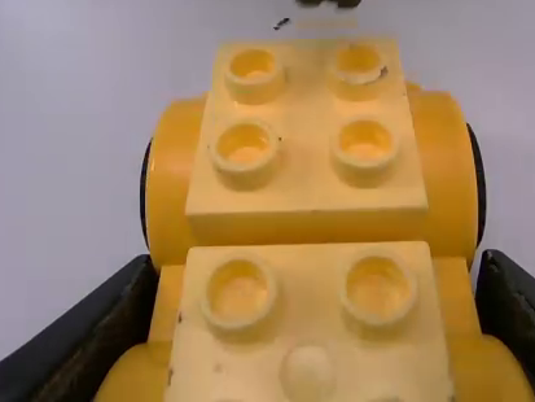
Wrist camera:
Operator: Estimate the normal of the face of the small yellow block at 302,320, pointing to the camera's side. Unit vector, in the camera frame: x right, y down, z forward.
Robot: (-0.11, -0.51, -0.85)
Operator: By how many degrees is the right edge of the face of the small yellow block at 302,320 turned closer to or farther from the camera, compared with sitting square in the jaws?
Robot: 1 degree closer
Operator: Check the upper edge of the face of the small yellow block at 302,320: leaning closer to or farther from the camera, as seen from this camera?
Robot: Farther
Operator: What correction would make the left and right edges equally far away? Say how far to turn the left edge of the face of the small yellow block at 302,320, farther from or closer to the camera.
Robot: Turn it 4 degrees closer to the camera
